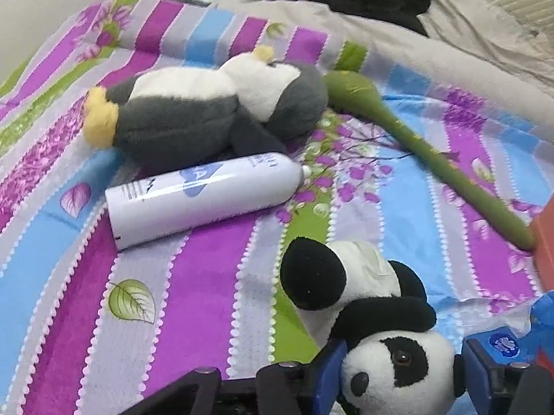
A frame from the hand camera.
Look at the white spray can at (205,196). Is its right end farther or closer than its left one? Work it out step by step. Ends: right (303,172); left (111,226)
Axis, left to right (right, down, forward): [0.87, -0.24, 0.44]
Result: farther
